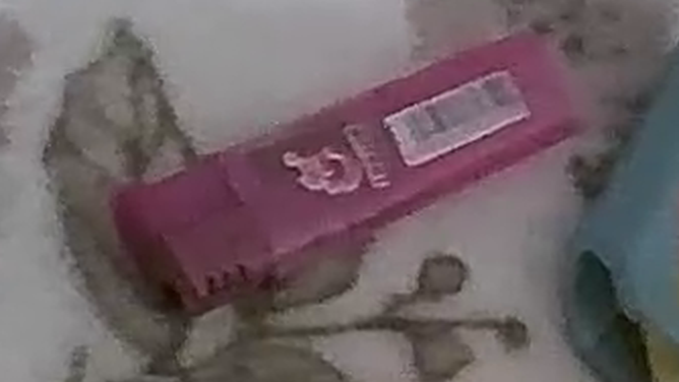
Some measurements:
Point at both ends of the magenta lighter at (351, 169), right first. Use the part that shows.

(564, 68) and (137, 271)

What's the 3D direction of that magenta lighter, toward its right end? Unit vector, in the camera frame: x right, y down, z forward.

x=0.76, y=-0.37, z=0.53

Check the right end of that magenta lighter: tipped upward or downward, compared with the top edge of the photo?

Up

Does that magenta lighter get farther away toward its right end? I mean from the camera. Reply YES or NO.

YES

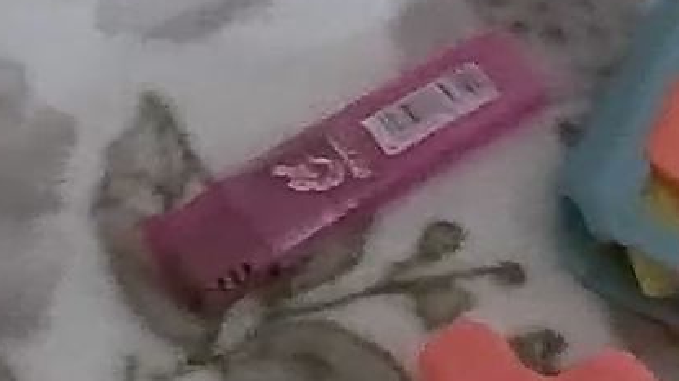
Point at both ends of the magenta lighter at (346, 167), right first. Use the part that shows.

(527, 55) and (169, 286)

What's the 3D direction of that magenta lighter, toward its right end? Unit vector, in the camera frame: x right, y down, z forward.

x=0.77, y=-0.51, z=0.39

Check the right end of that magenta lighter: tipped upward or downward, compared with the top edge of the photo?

Up

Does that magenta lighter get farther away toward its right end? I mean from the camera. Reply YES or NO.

YES

